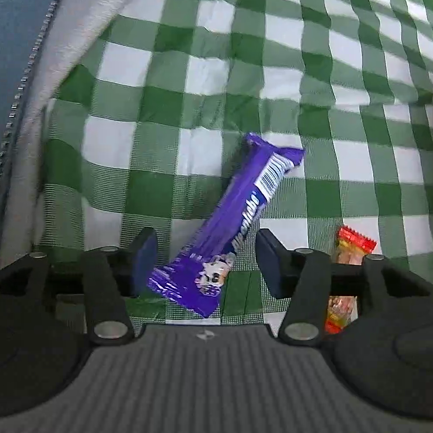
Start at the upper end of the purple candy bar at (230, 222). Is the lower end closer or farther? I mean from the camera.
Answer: Closer
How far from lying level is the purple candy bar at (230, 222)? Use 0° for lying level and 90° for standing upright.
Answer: 2 degrees
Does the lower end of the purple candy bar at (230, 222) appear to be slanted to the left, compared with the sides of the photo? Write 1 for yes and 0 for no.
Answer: 1
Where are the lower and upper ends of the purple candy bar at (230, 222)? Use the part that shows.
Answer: (175, 307) and (282, 136)
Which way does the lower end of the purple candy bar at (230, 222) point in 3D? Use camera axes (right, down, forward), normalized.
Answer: [-0.52, 0.81, -0.27]
